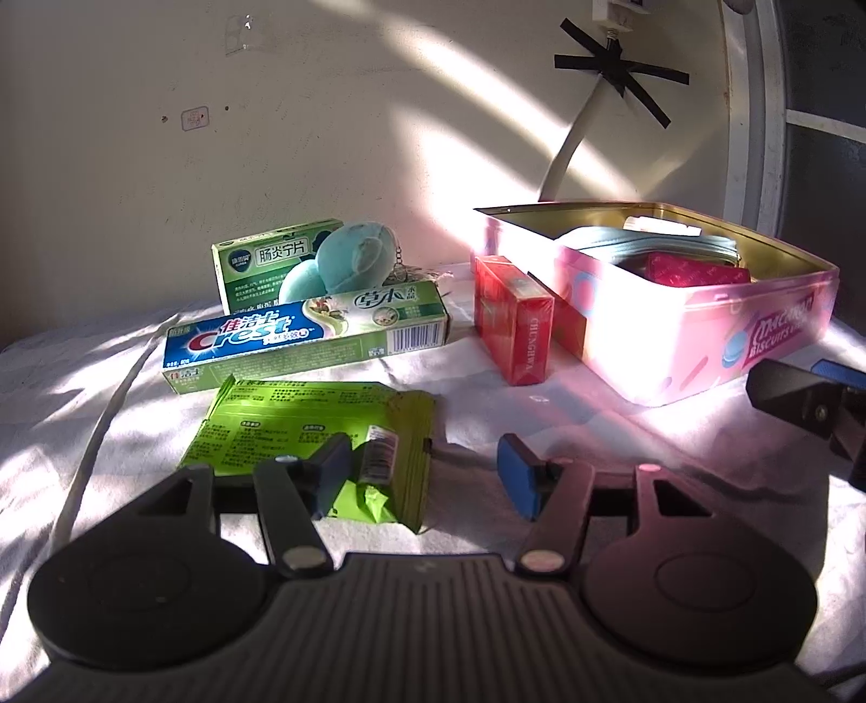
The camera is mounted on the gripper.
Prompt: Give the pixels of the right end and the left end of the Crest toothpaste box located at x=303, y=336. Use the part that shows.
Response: x=447, y=311 and x=161, y=364

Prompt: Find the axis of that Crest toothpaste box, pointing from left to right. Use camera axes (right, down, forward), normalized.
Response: [0.96, -0.18, 0.21]

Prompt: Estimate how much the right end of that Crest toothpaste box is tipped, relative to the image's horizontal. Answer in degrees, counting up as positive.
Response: 11

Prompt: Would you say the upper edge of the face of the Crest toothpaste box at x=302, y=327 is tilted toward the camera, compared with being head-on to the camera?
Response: No.

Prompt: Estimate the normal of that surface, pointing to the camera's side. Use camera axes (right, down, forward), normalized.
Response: [0.06, -0.60, -0.80]

